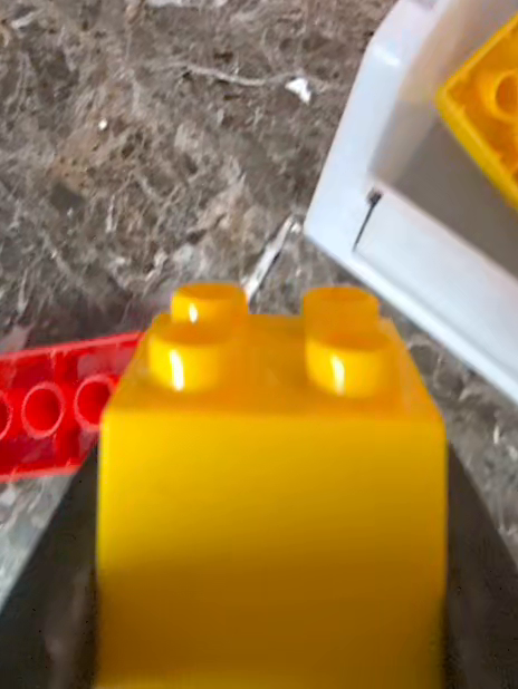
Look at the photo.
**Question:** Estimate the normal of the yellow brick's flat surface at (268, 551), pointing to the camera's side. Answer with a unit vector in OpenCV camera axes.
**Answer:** [-0.02, 0.32, -0.95]

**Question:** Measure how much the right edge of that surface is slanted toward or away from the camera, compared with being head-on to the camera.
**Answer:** 0°.

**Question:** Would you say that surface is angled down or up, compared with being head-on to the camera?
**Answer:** Down.

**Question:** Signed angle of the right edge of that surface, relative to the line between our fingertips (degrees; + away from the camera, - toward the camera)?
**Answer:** -1

